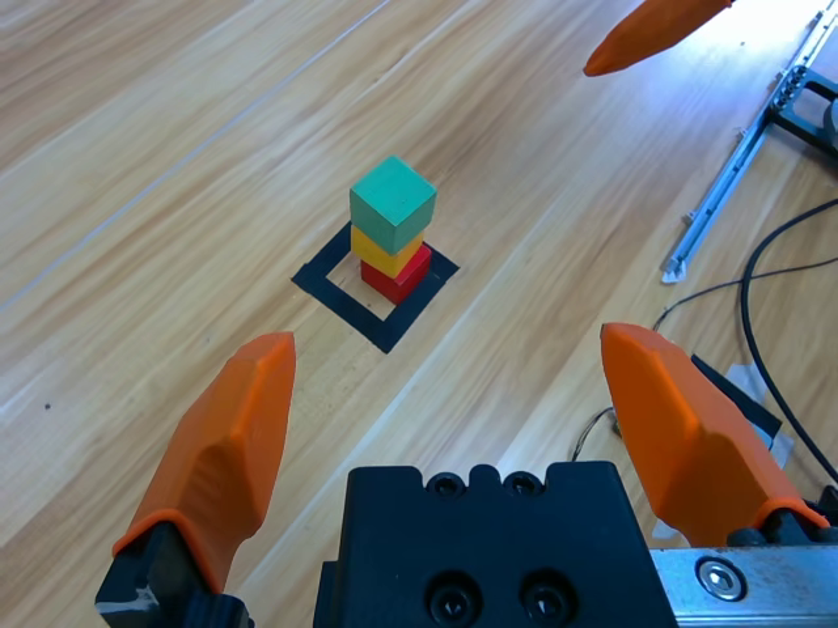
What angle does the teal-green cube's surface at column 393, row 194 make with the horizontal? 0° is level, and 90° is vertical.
4°.
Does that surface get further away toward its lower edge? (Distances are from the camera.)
No.
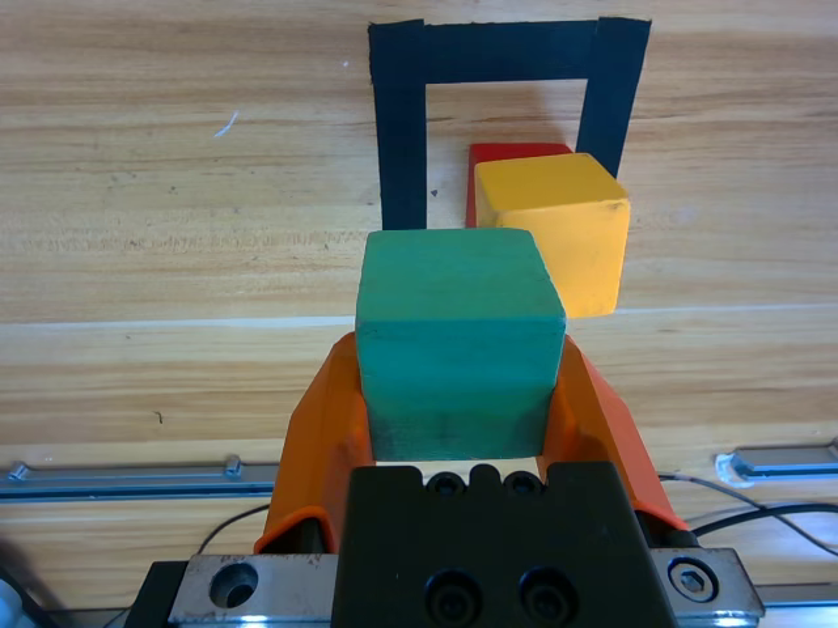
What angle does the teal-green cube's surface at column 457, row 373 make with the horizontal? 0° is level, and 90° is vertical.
2°.
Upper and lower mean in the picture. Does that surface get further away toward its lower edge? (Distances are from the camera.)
Yes.
